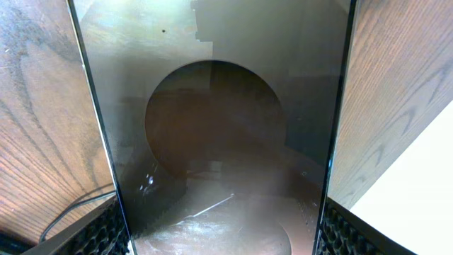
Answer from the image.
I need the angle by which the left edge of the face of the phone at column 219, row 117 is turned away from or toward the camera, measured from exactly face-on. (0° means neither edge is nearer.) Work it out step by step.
Normal (right, down, forward): x=-0.04, y=0.34, z=-0.94
Result: 4° away.
